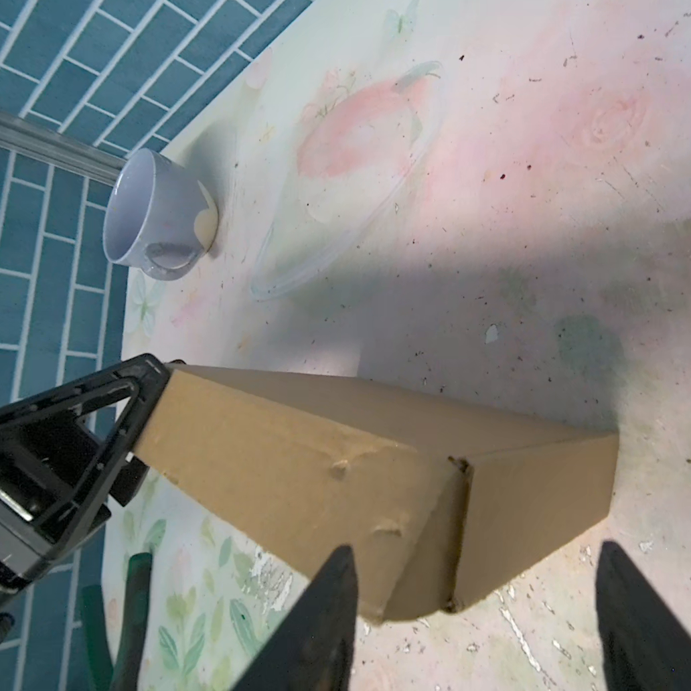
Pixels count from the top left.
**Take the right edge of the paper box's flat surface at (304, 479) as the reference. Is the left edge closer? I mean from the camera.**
Nope

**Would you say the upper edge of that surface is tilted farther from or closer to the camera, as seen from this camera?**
Farther

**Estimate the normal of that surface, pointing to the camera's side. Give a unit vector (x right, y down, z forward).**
x=-0.71, y=-0.36, z=-0.60

